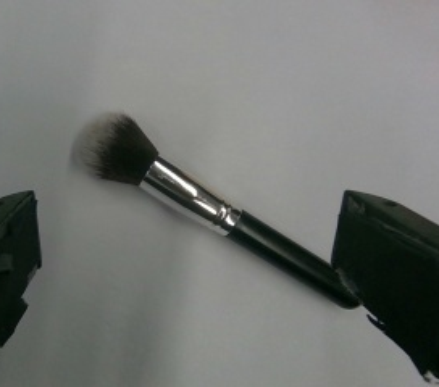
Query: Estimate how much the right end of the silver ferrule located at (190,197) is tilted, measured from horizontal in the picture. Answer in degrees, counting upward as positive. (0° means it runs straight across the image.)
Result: -34
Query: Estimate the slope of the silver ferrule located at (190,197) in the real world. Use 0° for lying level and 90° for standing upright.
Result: 4 deg.
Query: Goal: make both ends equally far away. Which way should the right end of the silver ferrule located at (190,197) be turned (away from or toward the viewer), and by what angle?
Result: Turn it 9 deg toward the viewer.
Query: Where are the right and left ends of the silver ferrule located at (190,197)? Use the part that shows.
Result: (233,226) and (148,170)
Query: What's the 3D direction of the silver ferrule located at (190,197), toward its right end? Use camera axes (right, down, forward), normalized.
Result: [0.80, 0.55, 0.22]
